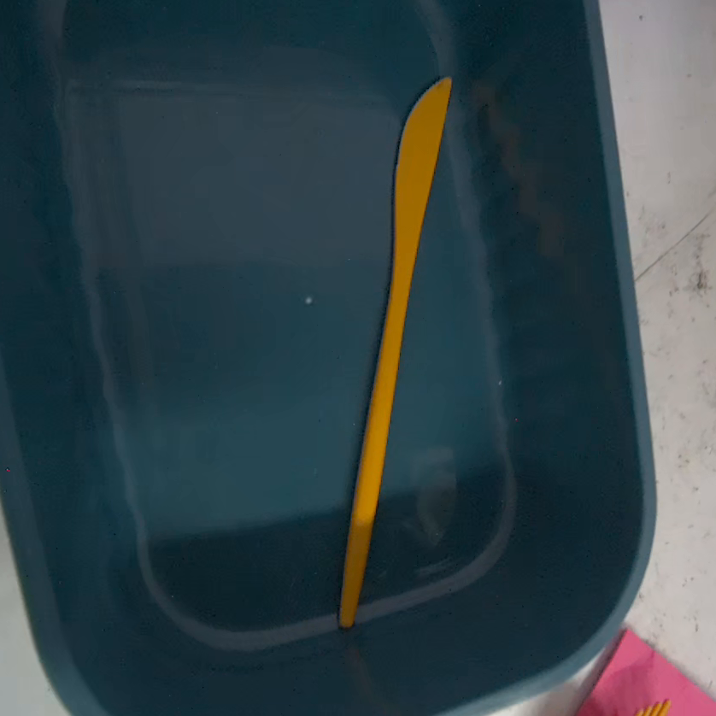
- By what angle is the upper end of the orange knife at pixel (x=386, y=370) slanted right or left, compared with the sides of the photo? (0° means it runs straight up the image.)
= 9° right
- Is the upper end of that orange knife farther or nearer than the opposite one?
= Farther
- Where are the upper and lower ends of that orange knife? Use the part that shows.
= (x=431, y=74) and (x=346, y=630)
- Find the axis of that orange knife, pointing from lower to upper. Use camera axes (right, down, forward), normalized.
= (0.17, -0.96, 0.22)
